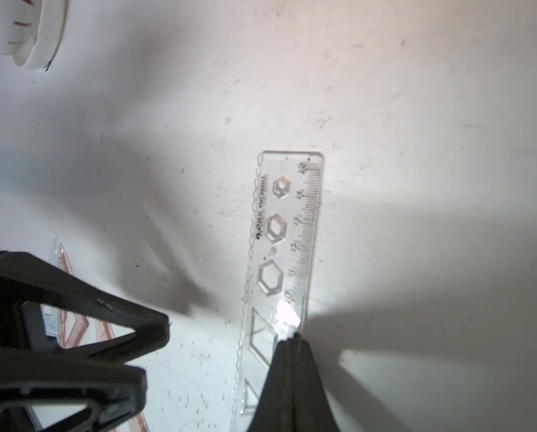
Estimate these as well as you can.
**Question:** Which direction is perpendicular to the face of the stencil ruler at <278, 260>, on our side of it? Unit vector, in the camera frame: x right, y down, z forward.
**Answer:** x=-0.55, y=0.03, z=-0.84

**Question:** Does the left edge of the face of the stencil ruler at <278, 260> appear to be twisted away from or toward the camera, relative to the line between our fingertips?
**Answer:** away

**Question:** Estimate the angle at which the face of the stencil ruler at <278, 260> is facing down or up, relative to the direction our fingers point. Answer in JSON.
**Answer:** {"direction": "up", "degrees": 25}

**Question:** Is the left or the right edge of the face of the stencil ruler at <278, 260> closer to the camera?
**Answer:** the right edge

